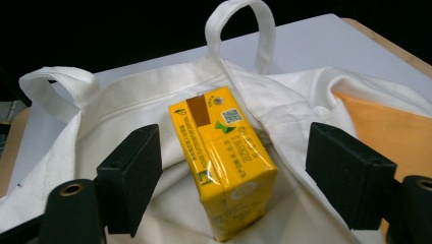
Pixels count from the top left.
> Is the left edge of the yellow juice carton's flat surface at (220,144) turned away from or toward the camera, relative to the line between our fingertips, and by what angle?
7° away.
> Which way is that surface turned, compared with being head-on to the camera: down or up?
Up.
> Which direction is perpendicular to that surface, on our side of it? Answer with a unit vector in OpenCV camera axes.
x=-0.11, y=-0.58, z=-0.81
